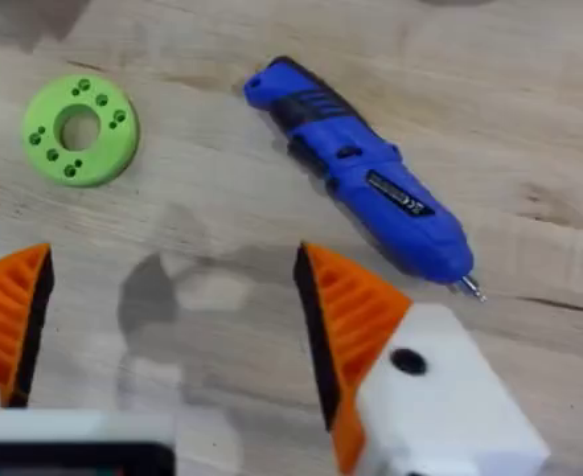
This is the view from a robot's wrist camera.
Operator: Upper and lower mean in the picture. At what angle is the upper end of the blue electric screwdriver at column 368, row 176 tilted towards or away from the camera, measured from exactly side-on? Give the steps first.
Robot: Ends: upper column 267, row 62; lower column 479, row 302
Axis, lower to upper (right, down, forward): [-0.61, -0.79, 0.06]
Result: Away by 4°.
